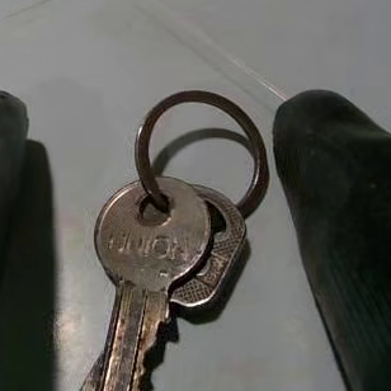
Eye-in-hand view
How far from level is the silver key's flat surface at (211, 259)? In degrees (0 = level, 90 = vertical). 5°
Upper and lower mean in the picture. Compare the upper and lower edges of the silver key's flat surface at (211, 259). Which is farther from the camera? Upper
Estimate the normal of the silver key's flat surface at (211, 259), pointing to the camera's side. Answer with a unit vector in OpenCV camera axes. x=-0.02, y=-0.50, z=-0.86
